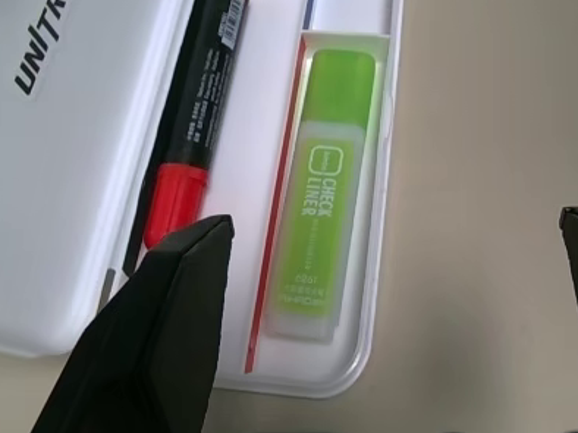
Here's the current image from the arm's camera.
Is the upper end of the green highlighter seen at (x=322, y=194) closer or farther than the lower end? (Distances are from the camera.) Farther
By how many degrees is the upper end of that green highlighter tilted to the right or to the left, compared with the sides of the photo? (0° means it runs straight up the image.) 10 deg to the right
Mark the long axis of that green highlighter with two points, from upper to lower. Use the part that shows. (x=347, y=50) and (x=298, y=338)
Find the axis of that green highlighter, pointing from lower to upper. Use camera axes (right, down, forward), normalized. (0.17, -0.92, 0.35)
